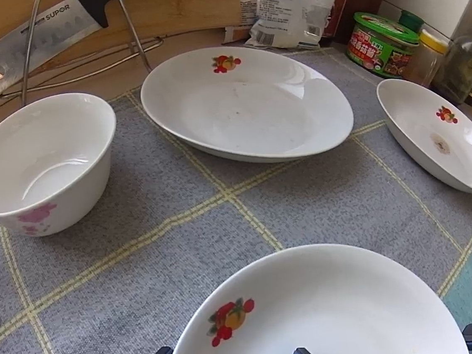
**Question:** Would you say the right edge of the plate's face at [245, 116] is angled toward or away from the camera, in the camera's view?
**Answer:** away

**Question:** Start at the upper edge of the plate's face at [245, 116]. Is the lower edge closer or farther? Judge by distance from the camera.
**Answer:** closer

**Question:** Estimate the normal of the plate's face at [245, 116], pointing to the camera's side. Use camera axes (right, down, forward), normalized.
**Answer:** [0.13, -0.67, -0.73]

